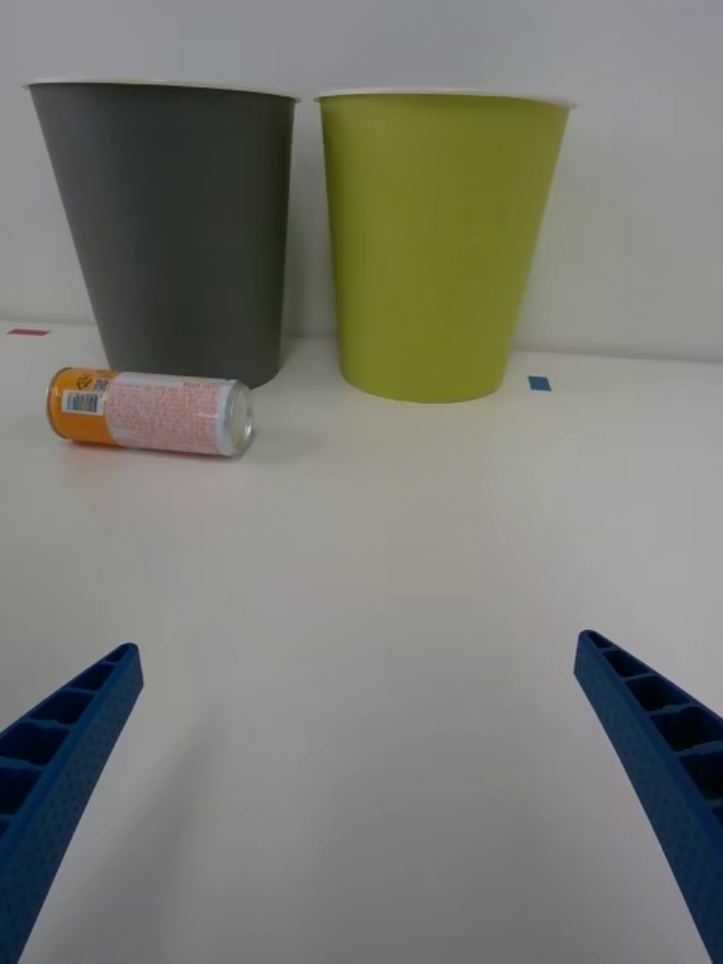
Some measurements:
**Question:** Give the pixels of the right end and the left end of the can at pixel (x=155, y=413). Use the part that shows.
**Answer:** (x=252, y=423) and (x=47, y=402)

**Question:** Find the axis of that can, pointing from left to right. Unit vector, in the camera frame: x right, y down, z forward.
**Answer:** x=0.99, y=0.11, z=-0.11

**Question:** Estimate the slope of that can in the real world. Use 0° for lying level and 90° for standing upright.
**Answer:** 1 degree

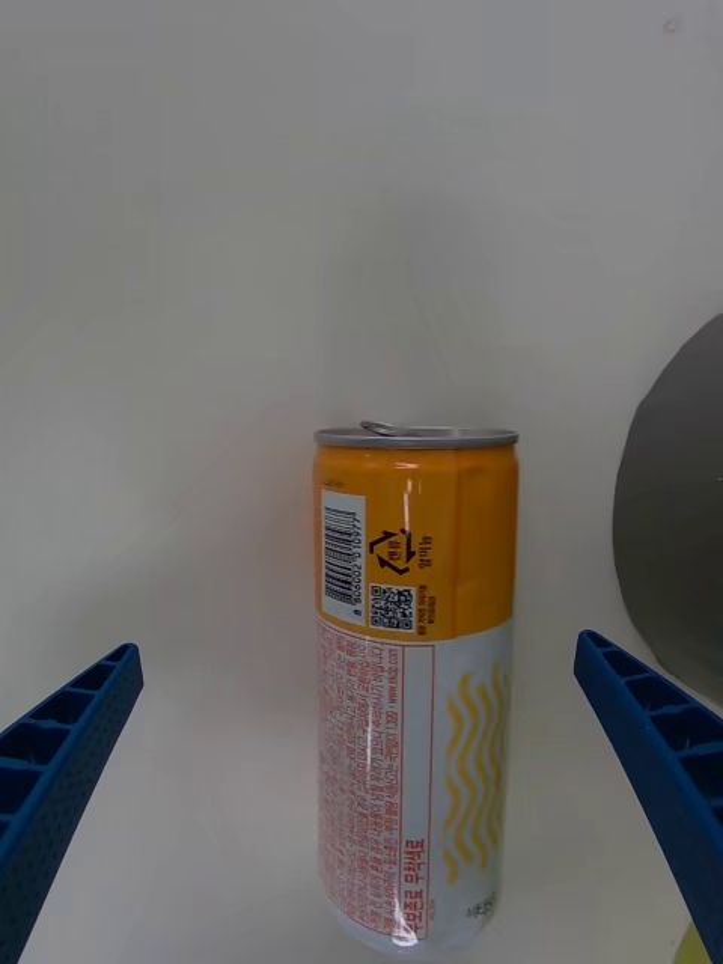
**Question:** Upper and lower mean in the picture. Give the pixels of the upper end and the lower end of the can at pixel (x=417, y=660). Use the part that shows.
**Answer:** (x=429, y=424) and (x=402, y=955)

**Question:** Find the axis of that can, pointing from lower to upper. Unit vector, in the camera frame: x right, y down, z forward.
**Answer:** x=0.03, y=-0.99, z=-0.14

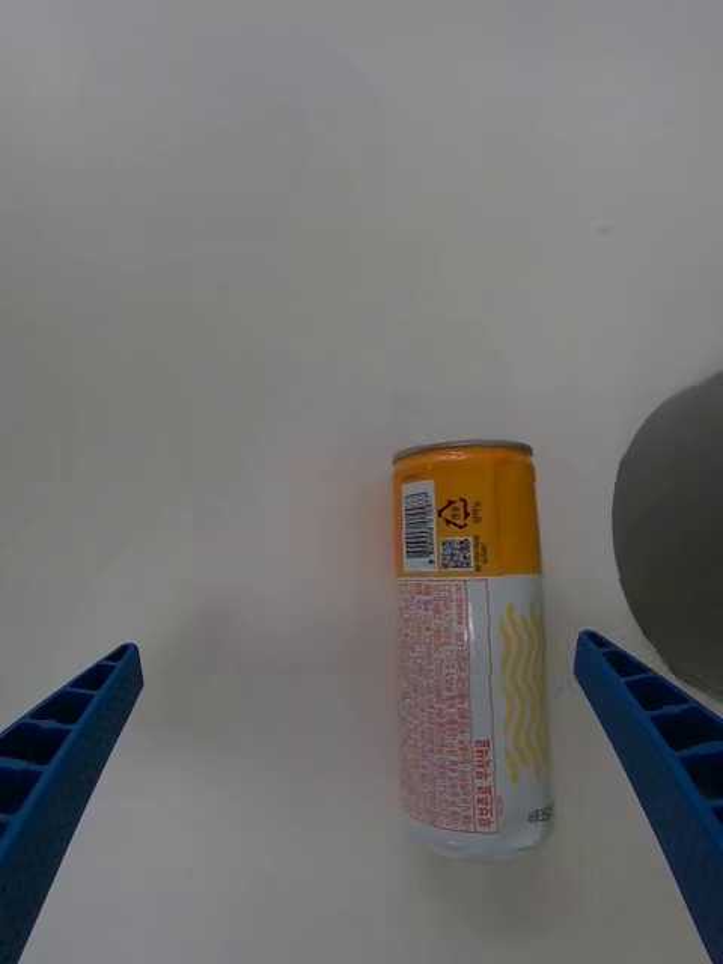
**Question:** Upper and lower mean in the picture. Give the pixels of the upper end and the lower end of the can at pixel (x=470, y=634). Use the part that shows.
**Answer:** (x=468, y=441) and (x=472, y=859)

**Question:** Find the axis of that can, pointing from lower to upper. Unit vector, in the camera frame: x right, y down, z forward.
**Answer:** x=0.02, y=-0.99, z=0.16

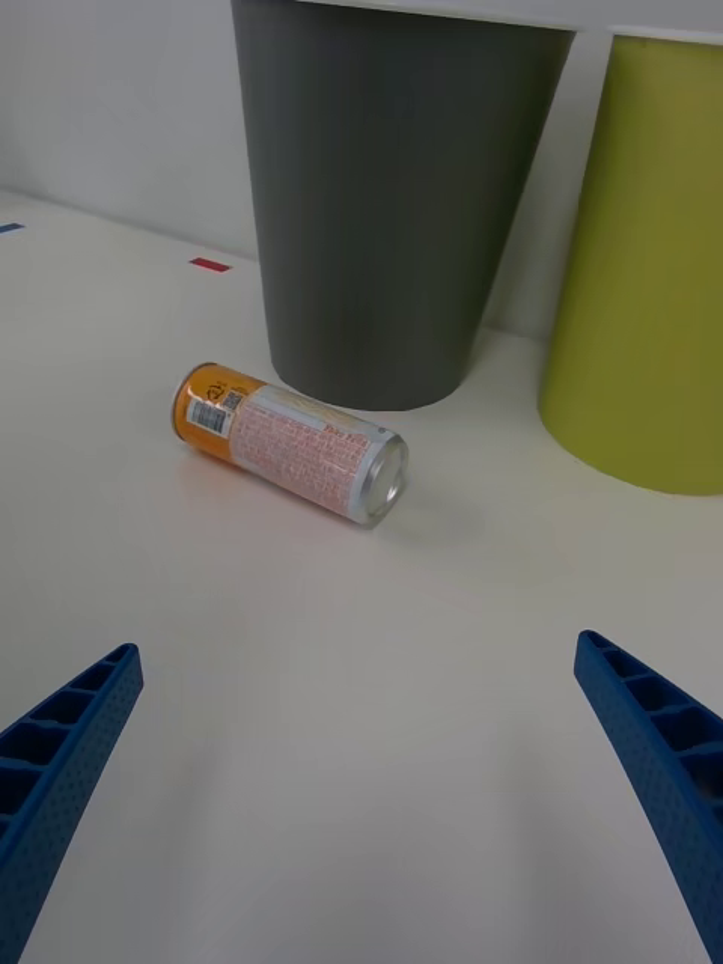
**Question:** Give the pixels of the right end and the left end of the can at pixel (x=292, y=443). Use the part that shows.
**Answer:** (x=400, y=494) and (x=178, y=389)

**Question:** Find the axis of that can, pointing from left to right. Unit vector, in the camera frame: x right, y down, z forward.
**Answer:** x=0.85, y=0.41, z=-0.34

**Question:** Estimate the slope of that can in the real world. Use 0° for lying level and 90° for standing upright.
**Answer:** 2 degrees

